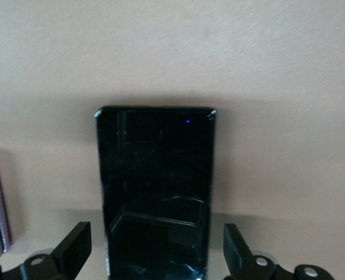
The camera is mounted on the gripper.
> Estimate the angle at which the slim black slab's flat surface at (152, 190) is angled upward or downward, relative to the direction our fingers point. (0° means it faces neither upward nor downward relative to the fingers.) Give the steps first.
Normal (right, down, forward): x=-0.10, y=0.25, z=-0.96
Fingers: x=0.00, y=-0.08, z=1.00
Result: Downward by 10°.
